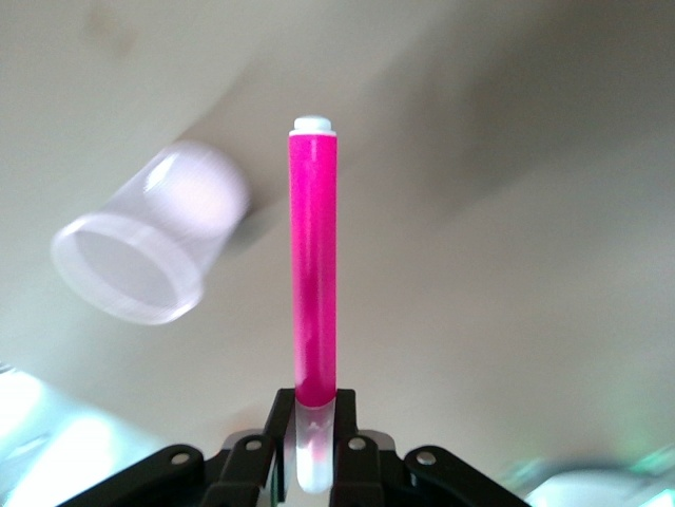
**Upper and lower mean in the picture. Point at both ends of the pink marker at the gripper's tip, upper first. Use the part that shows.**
x=313, y=116 and x=314, y=491

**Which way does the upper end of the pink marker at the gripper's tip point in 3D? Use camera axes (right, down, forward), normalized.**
(0.02, -0.95, -0.30)

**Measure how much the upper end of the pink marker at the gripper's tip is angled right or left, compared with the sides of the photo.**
0 degrees

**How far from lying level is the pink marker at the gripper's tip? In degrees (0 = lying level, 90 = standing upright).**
26 degrees

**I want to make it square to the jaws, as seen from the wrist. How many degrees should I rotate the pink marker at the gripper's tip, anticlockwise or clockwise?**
Turn it 2 degrees anticlockwise

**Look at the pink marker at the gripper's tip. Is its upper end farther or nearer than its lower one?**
Nearer

